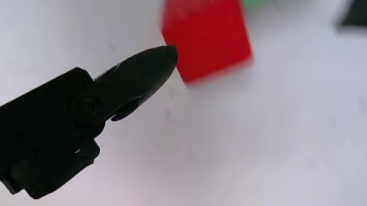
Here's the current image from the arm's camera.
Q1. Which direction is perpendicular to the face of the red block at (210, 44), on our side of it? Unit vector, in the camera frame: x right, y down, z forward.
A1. x=0.07, y=0.66, z=-0.75

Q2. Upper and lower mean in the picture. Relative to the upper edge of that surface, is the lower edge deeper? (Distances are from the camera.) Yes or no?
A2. Yes.

